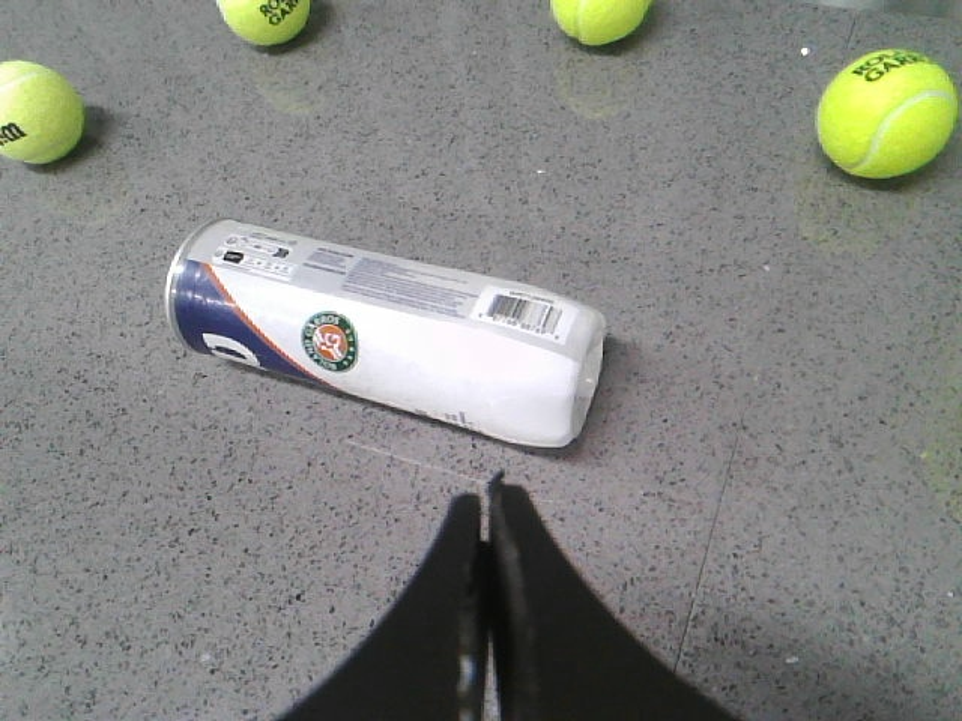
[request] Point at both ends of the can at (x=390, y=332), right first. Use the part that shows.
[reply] (x=594, y=391) and (x=169, y=269)
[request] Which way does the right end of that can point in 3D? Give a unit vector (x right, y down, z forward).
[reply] x=0.93, y=0.27, z=-0.26
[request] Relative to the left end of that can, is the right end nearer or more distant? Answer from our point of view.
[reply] Nearer
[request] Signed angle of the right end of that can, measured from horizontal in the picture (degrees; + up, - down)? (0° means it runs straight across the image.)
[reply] -16
